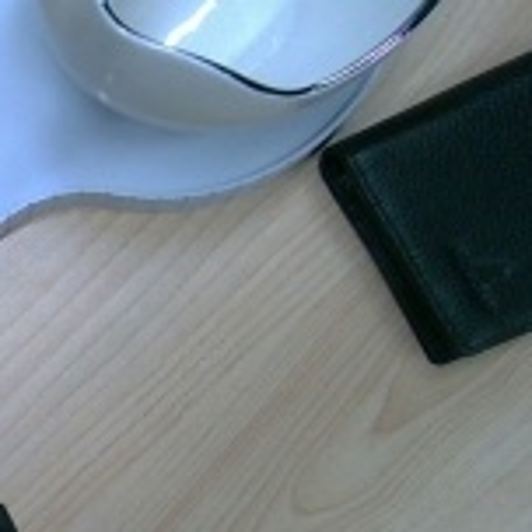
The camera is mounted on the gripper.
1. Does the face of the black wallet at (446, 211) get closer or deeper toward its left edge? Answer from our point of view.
Closer.
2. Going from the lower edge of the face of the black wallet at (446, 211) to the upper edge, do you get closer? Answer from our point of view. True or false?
False.
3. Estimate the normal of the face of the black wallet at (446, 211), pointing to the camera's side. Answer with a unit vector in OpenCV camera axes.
x=0.33, y=-0.23, z=-0.92
